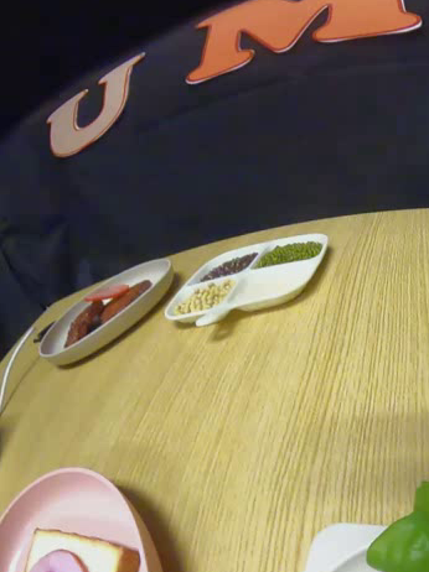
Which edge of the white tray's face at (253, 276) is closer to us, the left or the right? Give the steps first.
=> Normal (right, down, forward): (-0.40, -0.84, -0.36)
Result: the right edge
